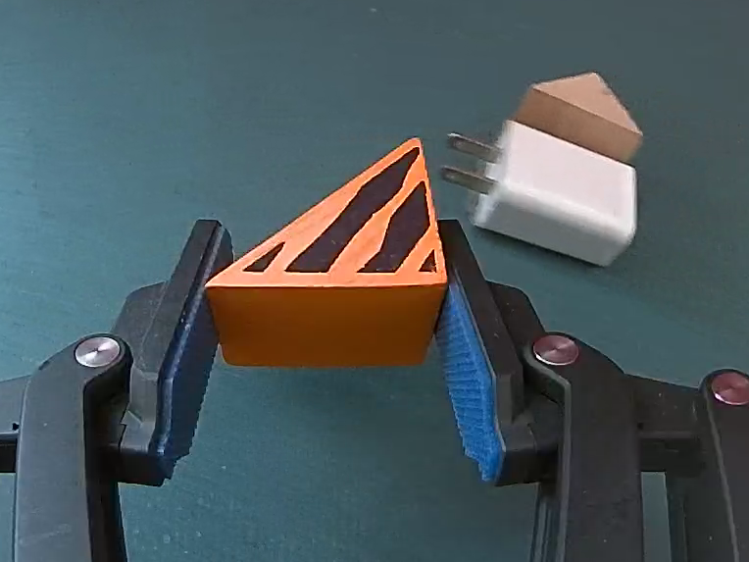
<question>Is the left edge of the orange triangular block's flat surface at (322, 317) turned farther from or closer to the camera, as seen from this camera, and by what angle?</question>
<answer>closer by 2°</answer>
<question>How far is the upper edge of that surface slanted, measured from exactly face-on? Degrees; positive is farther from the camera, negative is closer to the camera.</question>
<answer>-53</answer>
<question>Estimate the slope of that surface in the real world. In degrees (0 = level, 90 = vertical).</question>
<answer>77°</answer>
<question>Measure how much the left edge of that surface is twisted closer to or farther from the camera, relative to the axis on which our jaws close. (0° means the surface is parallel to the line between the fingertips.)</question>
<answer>closer by 1°</answer>
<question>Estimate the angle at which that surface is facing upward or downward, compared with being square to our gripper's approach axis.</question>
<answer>down by 15°</answer>
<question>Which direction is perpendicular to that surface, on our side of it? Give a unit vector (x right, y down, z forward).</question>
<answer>x=0.08, y=0.76, z=-0.64</answer>
